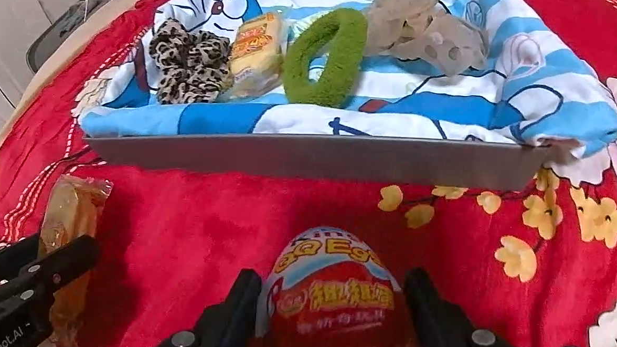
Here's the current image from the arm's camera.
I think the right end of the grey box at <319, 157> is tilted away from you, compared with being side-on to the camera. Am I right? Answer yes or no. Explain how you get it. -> Ends: right <552, 174>; left <87, 154>
Axis, left to right (right, down, forward): x=0.96, y=0.05, z=-0.27
Result: No.
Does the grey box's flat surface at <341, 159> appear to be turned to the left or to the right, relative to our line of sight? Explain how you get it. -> Normal (right, down, forward): x=-0.21, y=0.78, z=-0.59
Result: To the left.
